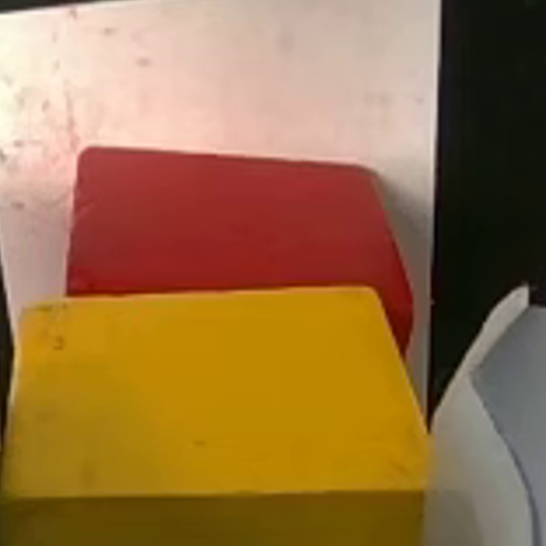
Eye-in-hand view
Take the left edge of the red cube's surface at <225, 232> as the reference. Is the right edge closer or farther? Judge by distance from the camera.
Farther.
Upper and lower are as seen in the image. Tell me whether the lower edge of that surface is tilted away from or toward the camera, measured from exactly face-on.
Toward.
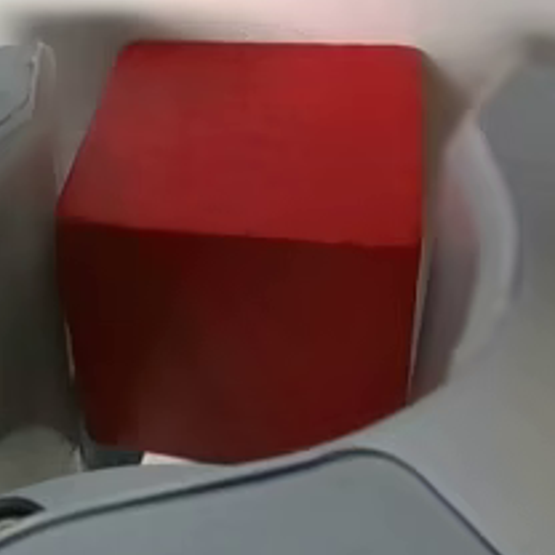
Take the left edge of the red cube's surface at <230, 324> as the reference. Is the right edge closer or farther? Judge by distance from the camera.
Closer.
